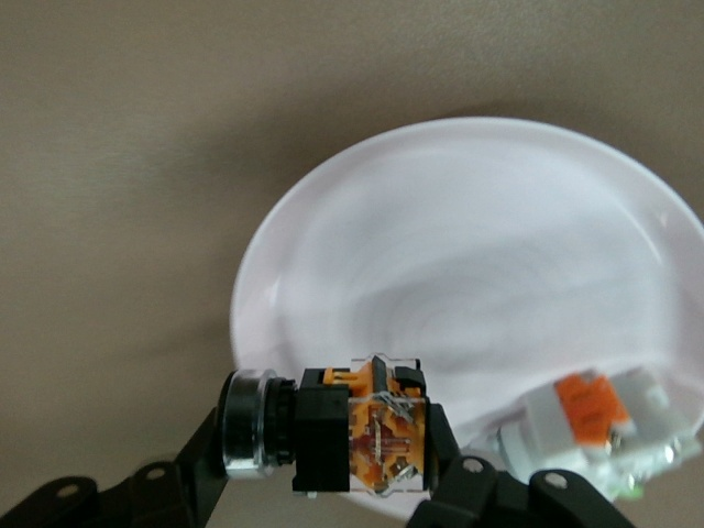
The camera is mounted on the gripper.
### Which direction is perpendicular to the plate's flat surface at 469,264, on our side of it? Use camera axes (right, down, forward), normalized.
(-0.16, 0.40, -0.90)

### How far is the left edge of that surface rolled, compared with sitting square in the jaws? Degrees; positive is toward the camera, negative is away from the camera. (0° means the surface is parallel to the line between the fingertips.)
-9

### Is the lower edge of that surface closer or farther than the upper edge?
farther

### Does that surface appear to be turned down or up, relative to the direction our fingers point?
down

